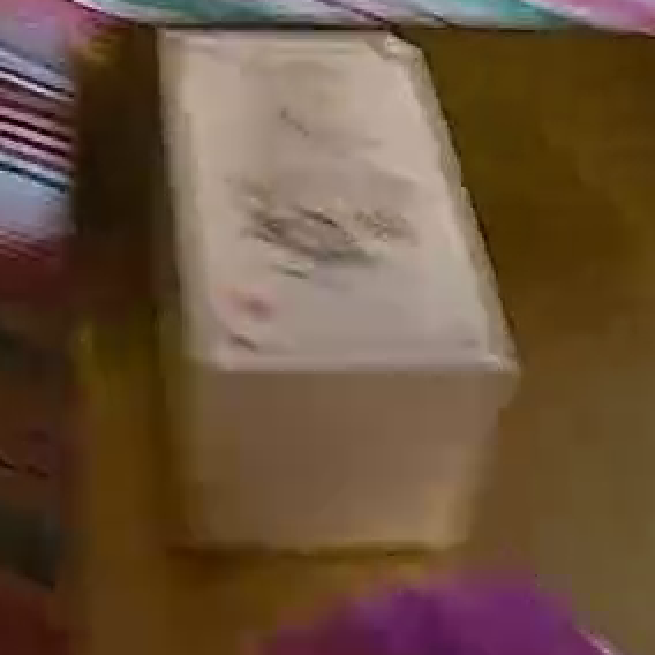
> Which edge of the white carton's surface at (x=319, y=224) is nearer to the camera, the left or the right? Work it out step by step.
Normal (right, down, forward): [0.13, -0.69, -0.71]
Result: left
